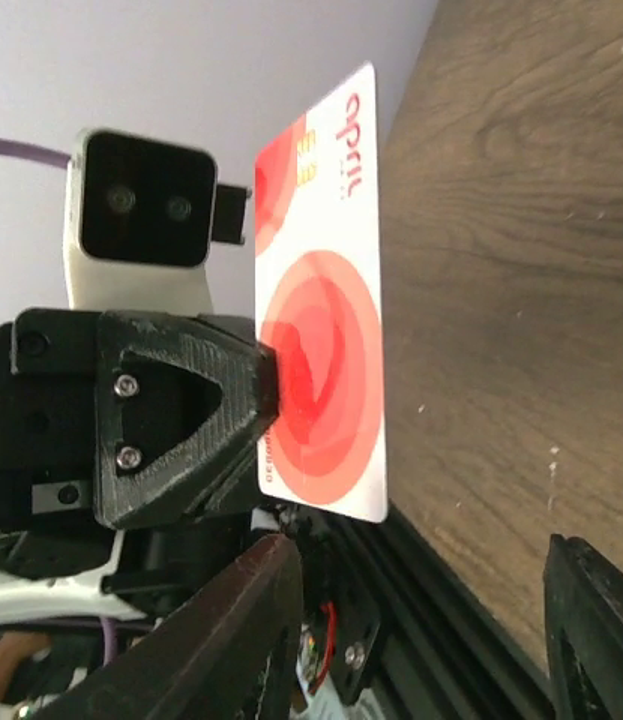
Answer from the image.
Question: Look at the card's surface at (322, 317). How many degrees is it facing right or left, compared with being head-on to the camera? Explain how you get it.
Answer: Normal (right, down, forward): x=-0.87, y=-0.01, z=-0.50
Result: 59° left

